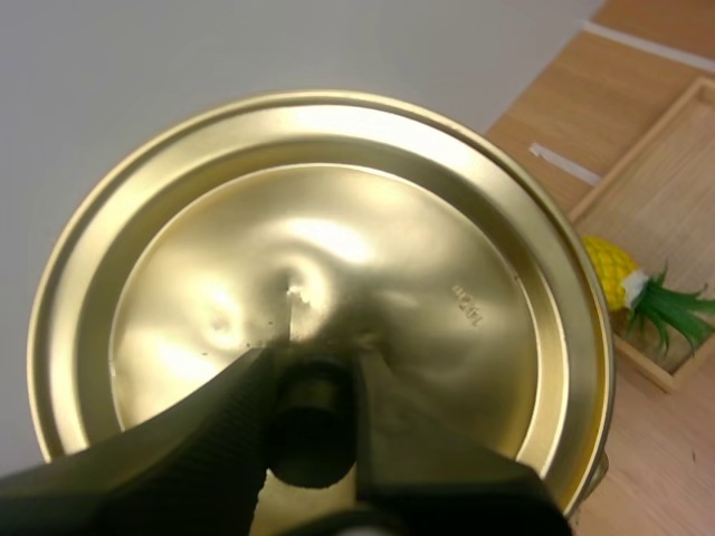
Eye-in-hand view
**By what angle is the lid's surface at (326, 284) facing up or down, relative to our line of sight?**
Down by 9°.

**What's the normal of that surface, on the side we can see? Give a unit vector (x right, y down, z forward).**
x=-0.01, y=0.12, z=-0.99

